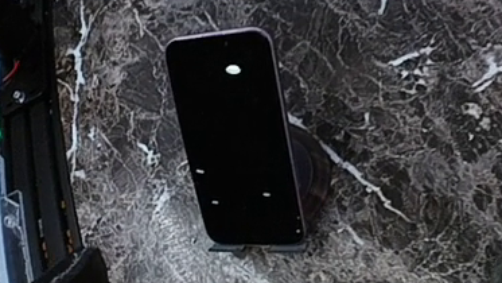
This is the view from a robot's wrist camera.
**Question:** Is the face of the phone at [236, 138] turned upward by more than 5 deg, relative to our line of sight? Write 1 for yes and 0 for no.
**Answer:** 0

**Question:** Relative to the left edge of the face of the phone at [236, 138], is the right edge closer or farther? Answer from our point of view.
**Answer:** Closer.

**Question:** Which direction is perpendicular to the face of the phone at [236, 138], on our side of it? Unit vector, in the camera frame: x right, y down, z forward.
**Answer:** (-0.27, 0.38, -0.88)

